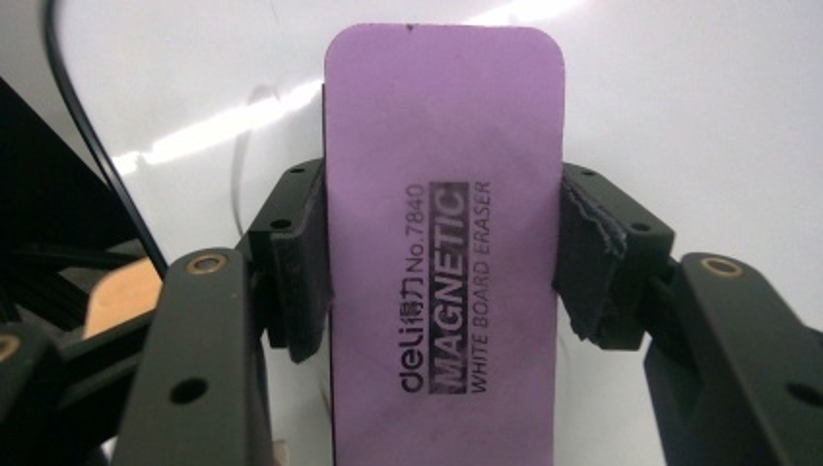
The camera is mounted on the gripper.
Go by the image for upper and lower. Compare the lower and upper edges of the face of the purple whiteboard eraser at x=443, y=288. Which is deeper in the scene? the lower edge
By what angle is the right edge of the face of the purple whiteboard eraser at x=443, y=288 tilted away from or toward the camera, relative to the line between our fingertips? 5 degrees away from the camera
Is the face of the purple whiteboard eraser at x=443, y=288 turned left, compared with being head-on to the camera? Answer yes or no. no
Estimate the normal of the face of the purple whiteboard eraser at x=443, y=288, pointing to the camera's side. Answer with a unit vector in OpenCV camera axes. (0.08, 0.12, -0.99)
